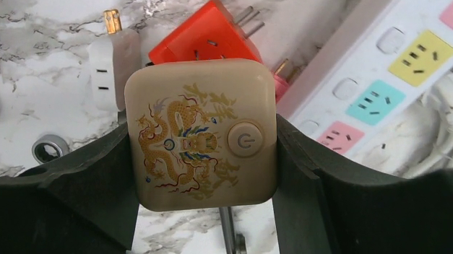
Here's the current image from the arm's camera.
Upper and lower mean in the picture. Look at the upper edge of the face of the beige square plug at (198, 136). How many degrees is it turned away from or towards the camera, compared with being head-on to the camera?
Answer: 15 degrees towards
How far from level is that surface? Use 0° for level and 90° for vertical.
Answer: 15 degrees
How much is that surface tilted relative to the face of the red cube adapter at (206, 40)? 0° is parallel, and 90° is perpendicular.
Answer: 14 degrees
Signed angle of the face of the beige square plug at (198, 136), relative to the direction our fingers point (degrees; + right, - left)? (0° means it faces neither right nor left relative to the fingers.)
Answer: 4
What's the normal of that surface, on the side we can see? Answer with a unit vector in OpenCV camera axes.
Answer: (0.05, 0.23, -0.97)
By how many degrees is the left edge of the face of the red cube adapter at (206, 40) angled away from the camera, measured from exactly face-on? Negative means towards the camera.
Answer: 5
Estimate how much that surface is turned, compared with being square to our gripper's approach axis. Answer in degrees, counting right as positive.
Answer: -2
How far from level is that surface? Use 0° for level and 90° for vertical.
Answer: 1 degree
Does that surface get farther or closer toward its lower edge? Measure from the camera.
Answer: Farther
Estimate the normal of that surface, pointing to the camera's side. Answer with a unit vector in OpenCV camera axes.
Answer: (-0.03, 0.46, -0.89)
